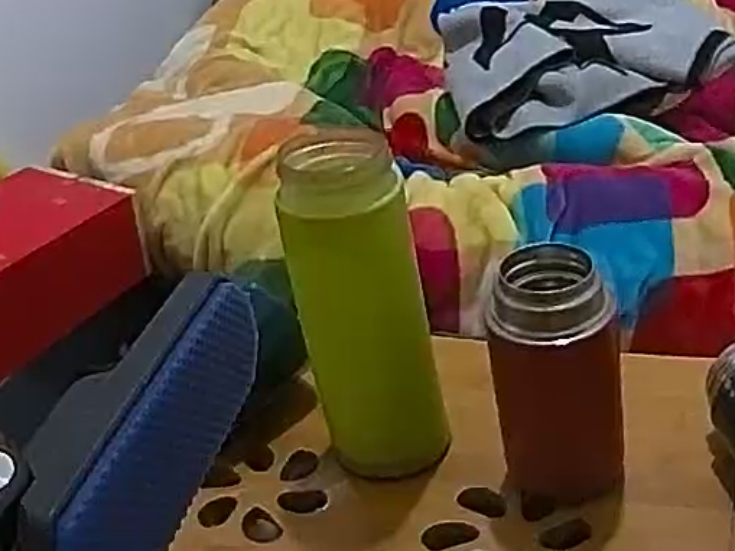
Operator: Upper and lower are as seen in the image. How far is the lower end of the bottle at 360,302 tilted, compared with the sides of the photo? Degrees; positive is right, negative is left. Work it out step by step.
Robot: Ends: lower 399,477; upper 329,125
Result: 11
